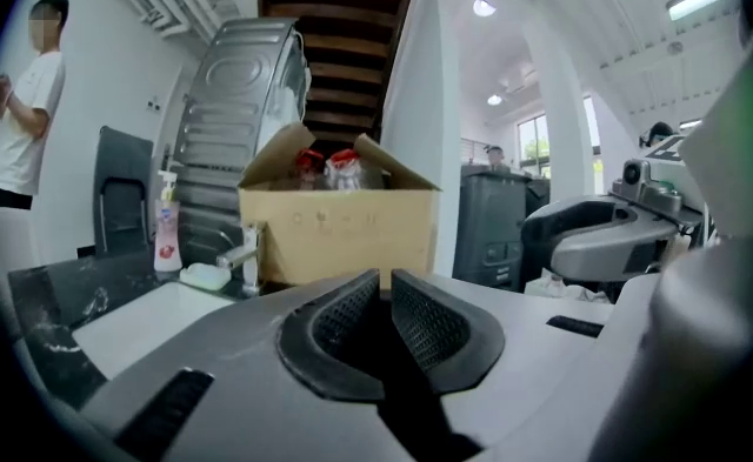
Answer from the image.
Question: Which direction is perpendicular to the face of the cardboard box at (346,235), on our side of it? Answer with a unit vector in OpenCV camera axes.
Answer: x=0.10, y=0.32, z=-0.94

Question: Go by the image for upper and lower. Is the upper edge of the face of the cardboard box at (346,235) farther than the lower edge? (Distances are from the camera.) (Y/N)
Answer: N

